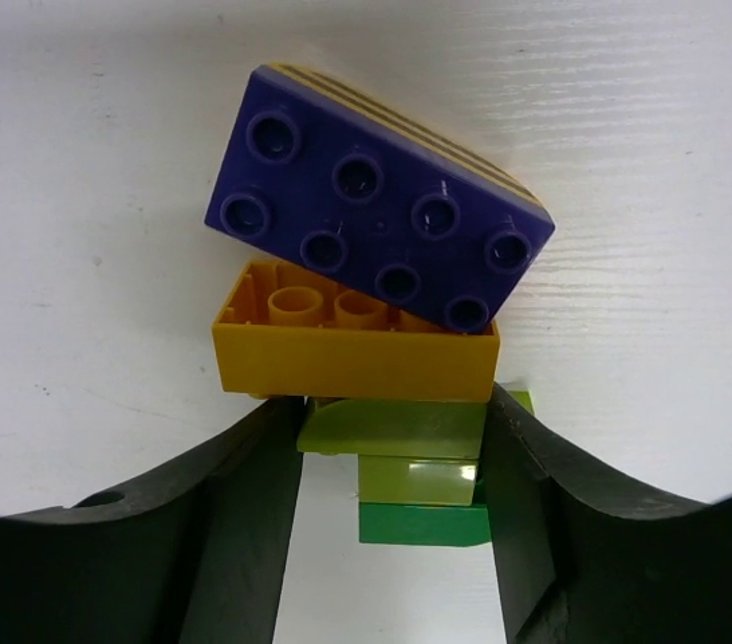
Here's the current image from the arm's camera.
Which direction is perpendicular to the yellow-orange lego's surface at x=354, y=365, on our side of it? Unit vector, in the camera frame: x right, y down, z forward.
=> (-0.06, 0.52, -0.85)
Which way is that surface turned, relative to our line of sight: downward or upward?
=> down
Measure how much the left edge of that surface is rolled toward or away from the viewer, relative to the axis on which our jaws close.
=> 1° toward
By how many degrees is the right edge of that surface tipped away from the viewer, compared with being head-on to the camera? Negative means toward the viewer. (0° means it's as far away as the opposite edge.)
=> -6
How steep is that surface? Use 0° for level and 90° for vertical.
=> 3°
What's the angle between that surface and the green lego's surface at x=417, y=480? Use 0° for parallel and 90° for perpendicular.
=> 5°
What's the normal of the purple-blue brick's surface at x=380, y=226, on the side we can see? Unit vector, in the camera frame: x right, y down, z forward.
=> (-0.04, 0.54, -0.84)
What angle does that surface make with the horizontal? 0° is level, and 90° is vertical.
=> 2°
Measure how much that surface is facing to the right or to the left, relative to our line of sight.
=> 1° left
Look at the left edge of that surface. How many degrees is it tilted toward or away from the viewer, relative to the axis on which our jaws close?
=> 2° toward
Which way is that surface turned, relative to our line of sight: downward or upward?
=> down
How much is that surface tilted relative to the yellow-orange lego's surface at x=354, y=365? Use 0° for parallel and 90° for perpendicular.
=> 2°
